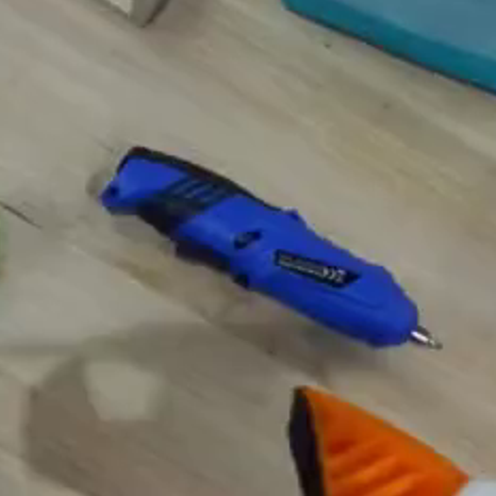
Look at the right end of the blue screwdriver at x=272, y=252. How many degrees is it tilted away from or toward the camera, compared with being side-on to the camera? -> 6° away
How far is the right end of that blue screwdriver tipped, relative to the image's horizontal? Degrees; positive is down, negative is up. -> 30
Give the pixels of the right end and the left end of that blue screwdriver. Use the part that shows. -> x=439, y=347 and x=116, y=164
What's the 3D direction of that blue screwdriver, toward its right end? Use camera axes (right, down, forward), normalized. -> (0.86, 0.50, 0.07)
